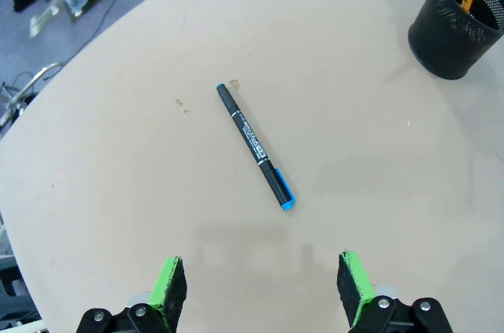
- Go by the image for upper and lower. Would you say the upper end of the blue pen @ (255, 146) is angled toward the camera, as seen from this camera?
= no
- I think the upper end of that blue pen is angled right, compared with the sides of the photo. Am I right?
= no
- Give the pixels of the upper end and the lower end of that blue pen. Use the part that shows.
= (218, 85) and (291, 208)
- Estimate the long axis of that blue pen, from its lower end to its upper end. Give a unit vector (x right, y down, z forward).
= [-0.49, -0.85, 0.20]
